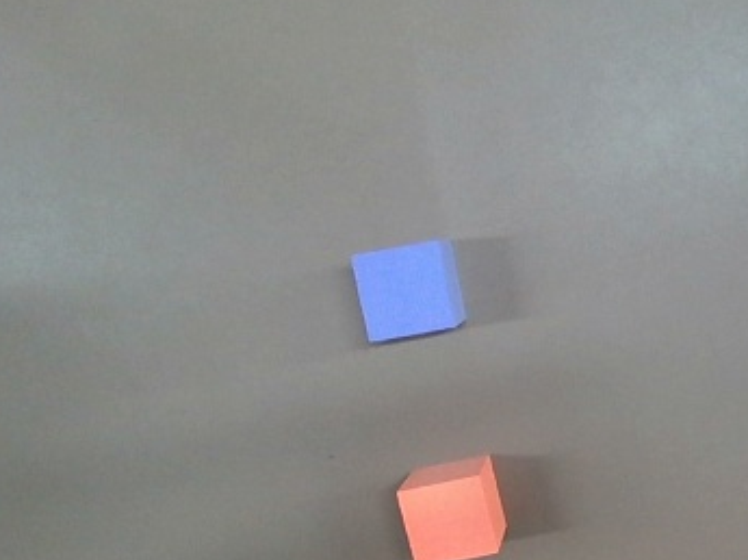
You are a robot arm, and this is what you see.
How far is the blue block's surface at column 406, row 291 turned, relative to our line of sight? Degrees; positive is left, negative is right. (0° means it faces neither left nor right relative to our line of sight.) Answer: 11
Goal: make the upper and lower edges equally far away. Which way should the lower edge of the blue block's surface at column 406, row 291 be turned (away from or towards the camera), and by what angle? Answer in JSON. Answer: {"turn": "towards", "degrees": 6}
